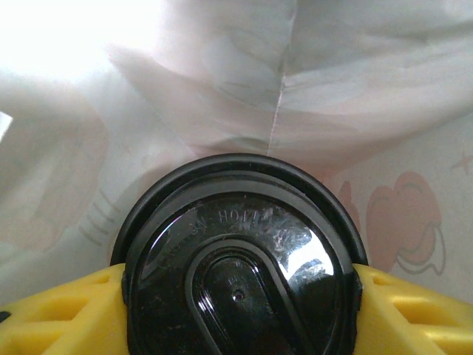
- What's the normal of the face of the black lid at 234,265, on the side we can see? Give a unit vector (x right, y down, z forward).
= (0.04, -0.11, -0.99)
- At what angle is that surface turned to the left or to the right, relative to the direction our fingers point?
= 4° to the right.
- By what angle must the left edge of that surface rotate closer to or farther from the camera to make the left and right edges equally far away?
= Turn it 2° farther from the camera.
